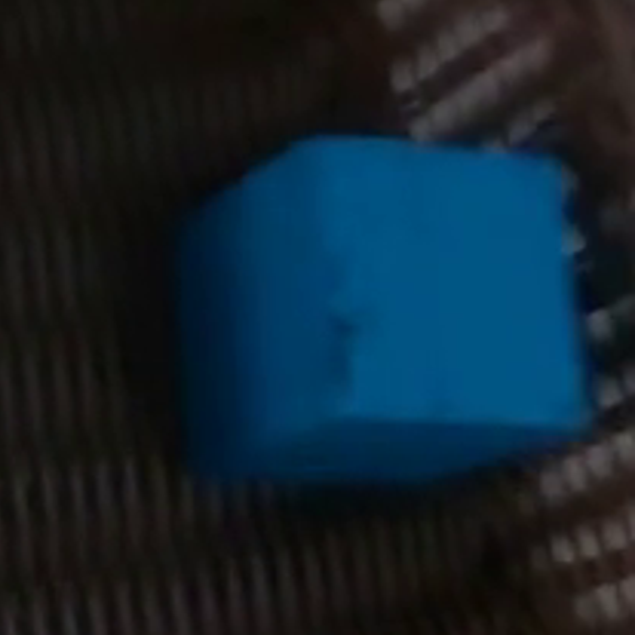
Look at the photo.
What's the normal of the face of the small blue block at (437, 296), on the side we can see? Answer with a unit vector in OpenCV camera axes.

(0.49, -0.25, -0.84)

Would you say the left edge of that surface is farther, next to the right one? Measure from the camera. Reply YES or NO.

NO

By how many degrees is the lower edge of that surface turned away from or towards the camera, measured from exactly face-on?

towards by 18 degrees

